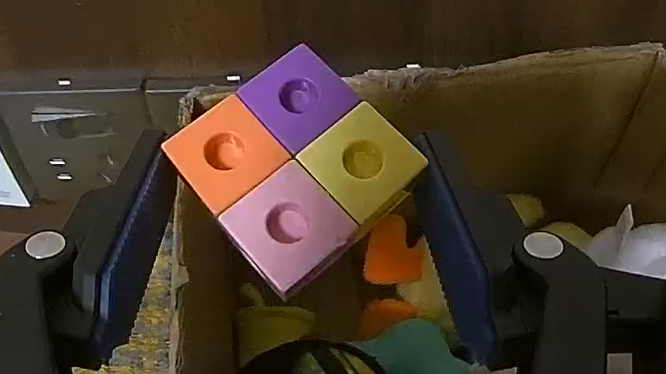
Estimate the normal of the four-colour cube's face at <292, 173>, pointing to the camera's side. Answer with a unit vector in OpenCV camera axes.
(0.04, -0.27, -0.96)
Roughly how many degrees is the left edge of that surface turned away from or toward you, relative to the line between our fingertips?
3° away from me
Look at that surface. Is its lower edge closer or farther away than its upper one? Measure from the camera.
closer
